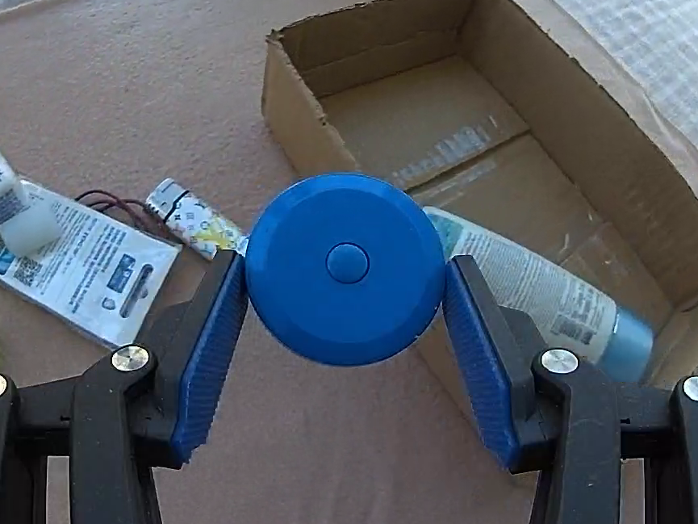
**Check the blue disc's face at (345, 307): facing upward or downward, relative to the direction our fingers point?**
Upward

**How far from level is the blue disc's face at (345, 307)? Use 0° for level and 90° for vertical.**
19 degrees

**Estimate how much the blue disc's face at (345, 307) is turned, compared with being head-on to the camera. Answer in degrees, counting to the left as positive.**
-3

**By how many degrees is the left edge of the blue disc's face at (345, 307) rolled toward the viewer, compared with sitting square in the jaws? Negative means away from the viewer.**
2

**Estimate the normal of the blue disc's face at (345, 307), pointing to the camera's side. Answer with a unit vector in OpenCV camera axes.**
x=0.05, y=-0.12, z=-0.99

